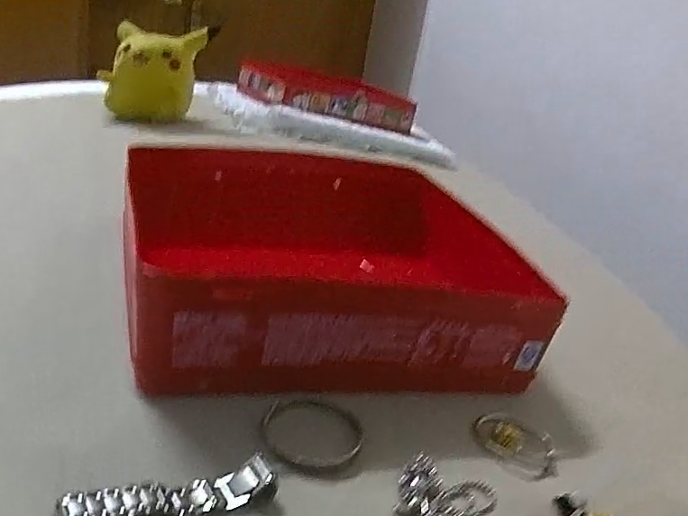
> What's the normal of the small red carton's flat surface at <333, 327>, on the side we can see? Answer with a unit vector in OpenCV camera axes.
(0.33, 0.42, -0.84)
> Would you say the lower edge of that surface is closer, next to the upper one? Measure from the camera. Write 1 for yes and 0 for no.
0
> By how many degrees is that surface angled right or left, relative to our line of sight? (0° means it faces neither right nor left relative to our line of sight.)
21 deg right
